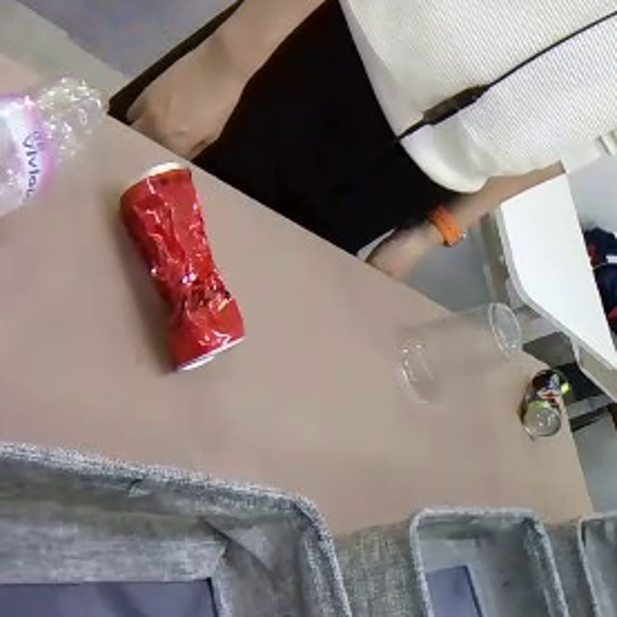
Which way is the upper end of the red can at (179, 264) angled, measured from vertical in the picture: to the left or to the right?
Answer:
to the left
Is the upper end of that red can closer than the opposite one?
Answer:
nope
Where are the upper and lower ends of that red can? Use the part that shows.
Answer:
(145, 172) and (218, 355)
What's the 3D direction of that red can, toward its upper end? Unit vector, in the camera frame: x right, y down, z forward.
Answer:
x=-0.44, y=-0.89, z=0.13
